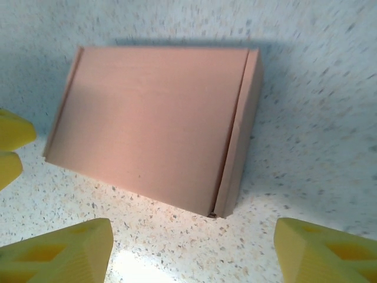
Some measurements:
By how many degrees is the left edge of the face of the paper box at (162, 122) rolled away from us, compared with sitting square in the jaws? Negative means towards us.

21

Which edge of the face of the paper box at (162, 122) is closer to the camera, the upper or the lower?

The lower edge.

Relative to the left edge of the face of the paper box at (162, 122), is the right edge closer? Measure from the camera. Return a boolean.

True

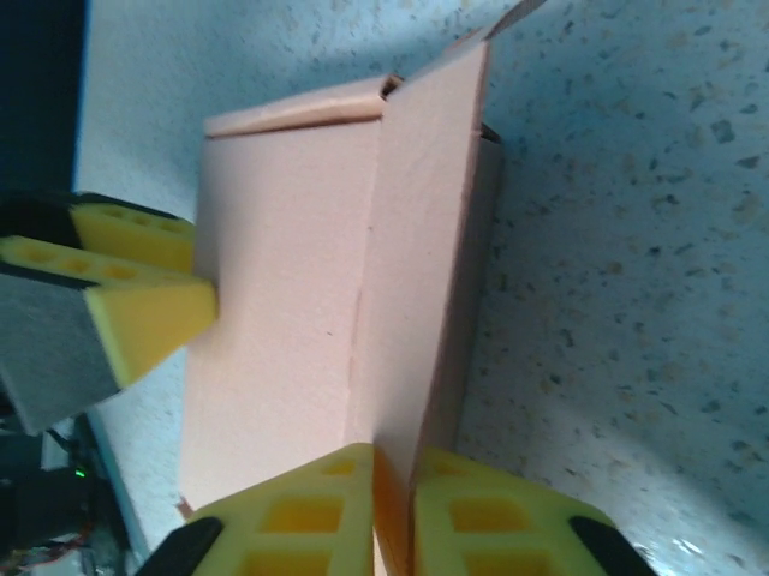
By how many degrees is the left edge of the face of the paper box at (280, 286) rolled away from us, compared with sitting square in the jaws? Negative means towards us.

47

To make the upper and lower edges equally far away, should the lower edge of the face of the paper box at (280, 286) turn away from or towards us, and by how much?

Turn it towards us by 2 degrees.

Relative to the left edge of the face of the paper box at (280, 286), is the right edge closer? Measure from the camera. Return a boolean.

True

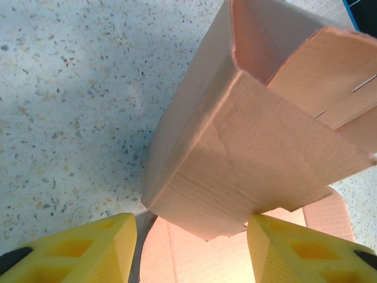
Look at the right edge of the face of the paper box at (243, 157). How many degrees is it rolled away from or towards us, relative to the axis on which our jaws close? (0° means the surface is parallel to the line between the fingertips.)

Towards us by 12 degrees.

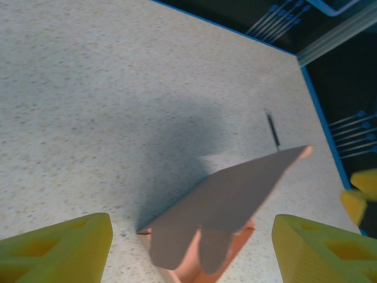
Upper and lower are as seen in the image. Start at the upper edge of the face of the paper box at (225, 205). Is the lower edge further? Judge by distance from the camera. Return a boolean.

False

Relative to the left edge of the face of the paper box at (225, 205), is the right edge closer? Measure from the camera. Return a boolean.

True

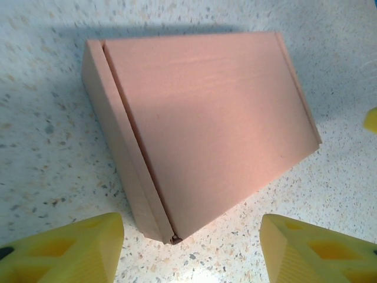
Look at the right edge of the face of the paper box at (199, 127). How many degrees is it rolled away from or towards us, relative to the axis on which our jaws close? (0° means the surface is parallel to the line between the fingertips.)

Away from us by 32 degrees.

